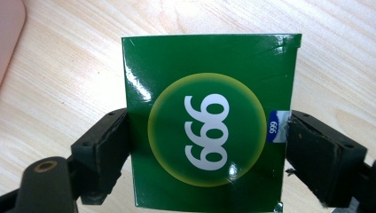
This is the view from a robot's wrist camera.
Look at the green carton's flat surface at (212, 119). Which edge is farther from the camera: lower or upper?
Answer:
the lower edge
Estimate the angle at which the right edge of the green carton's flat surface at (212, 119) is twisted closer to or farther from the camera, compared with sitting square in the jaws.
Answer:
7° closer to the camera
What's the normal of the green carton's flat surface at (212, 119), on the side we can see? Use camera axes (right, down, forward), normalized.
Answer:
(-0.11, 0.21, -0.97)
